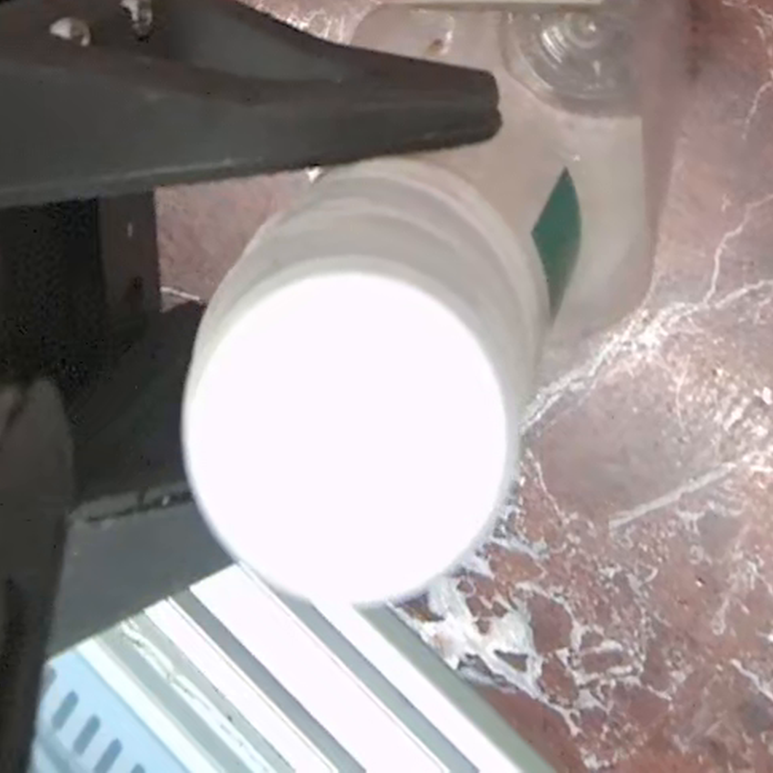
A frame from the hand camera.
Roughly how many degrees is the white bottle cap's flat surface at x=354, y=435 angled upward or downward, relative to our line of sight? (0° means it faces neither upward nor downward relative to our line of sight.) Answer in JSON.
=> {"direction": "down", "degrees": 33}
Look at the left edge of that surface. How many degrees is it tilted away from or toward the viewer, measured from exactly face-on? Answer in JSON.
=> {"direction": "away", "degrees": 17}
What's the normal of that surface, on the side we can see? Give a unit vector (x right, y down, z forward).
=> (-0.22, 0.50, -0.84)
